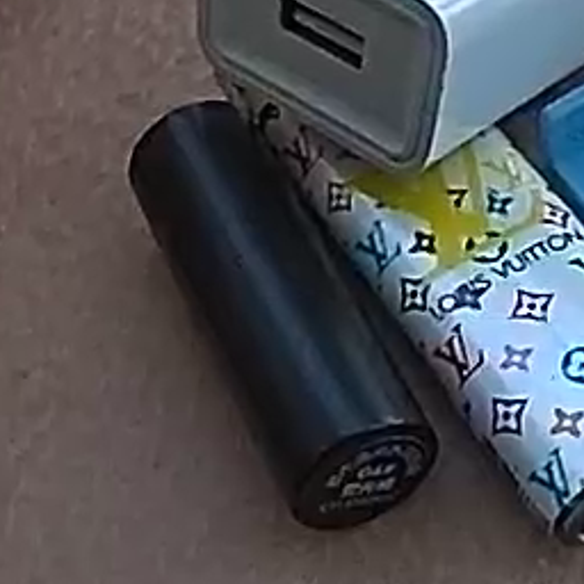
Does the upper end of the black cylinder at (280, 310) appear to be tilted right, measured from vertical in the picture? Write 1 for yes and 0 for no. 0
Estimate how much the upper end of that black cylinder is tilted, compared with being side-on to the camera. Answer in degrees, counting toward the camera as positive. -37
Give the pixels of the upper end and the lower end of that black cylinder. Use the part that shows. (169, 111) and (395, 508)
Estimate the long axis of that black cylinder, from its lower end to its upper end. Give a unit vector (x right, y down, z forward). [-0.41, -0.70, 0.59]
